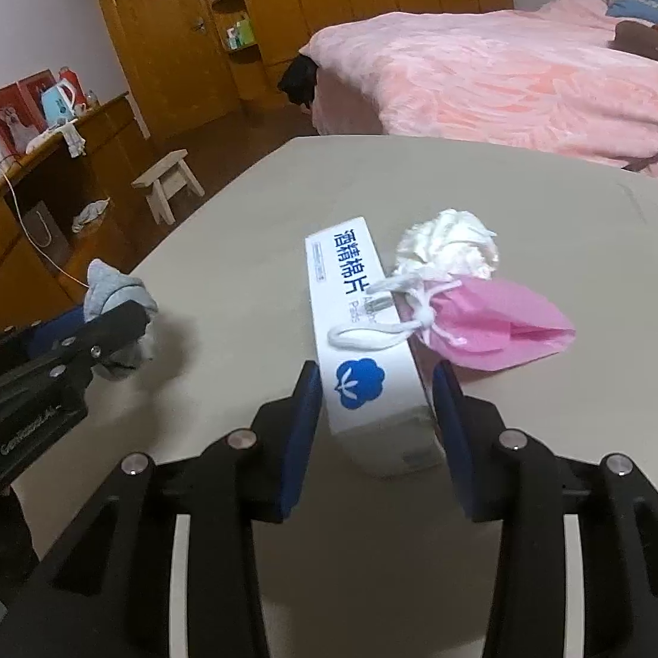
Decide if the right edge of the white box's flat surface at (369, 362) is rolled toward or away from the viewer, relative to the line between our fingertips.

Toward

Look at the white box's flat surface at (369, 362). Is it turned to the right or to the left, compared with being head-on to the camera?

Left

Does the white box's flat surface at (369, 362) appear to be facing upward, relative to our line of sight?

Yes

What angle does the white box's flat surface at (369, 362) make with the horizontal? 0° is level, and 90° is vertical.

6 deg

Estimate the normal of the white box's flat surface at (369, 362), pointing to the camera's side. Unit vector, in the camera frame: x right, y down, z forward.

[-0.38, -0.55, -0.75]

